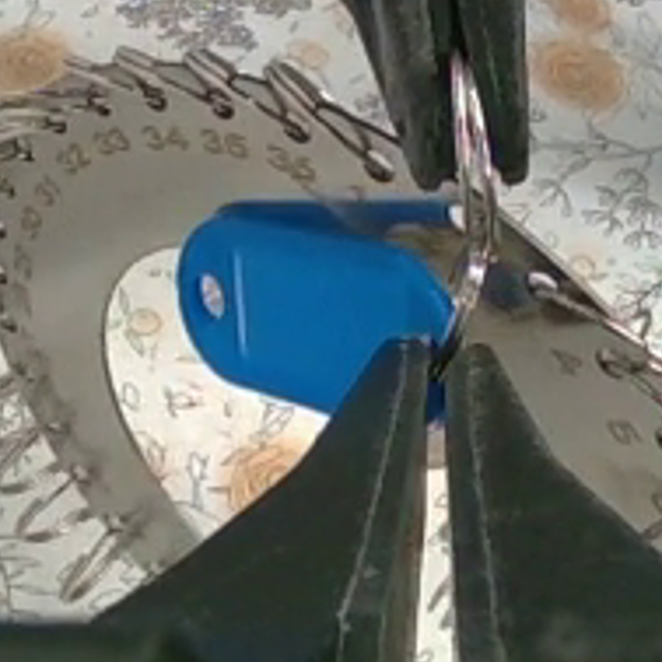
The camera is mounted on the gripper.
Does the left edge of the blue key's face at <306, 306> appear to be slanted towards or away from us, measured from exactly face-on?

away

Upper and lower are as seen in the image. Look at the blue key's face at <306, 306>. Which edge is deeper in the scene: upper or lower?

lower

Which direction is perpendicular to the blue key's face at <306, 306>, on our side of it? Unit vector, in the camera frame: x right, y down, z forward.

x=-0.71, y=0.30, z=-0.64

